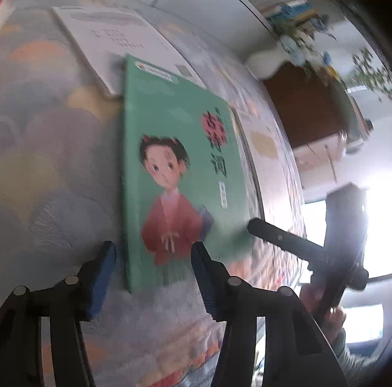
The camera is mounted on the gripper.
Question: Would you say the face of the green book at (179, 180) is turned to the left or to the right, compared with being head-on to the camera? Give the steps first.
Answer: Normal (right, down, forward): x=0.70, y=-0.18, z=-0.69
Result: right

